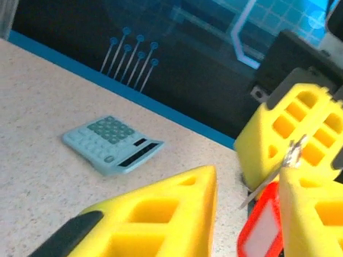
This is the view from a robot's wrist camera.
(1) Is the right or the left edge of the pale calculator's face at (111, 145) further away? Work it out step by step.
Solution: Normal (right, down, forward): [0.26, -0.80, -0.55]
Result: right
